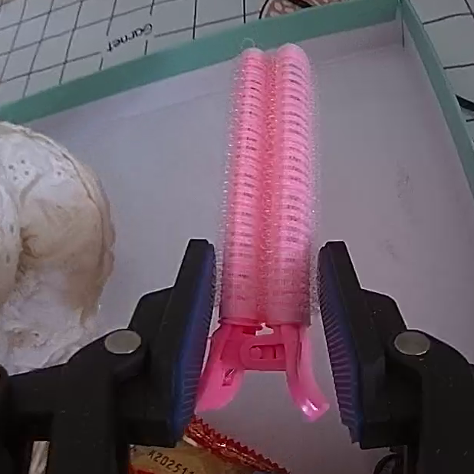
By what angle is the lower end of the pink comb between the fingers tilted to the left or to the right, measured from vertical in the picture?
left by 3 degrees

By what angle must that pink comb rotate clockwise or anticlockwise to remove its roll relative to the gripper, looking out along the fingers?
turn it anticlockwise by 4 degrees

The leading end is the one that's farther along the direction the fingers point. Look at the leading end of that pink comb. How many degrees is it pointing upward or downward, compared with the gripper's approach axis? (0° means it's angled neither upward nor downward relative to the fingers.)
up by 50 degrees

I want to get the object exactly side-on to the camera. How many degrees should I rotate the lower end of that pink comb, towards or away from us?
turn it away from us by 15 degrees

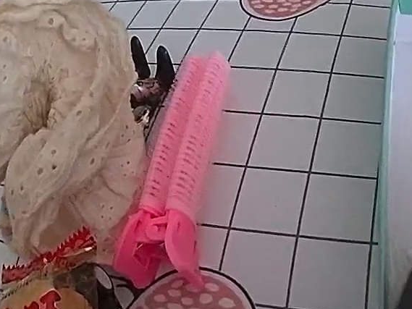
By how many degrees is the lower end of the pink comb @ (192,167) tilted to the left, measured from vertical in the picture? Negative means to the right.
12

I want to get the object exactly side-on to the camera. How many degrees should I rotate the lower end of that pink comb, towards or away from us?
turn it away from us by 35 degrees

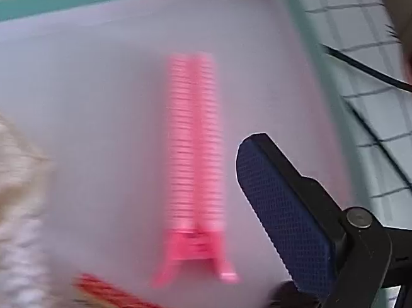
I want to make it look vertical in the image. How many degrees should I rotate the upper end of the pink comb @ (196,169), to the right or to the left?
turn it right by 2 degrees

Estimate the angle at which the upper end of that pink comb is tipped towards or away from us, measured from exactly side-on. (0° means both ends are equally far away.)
away by 11 degrees

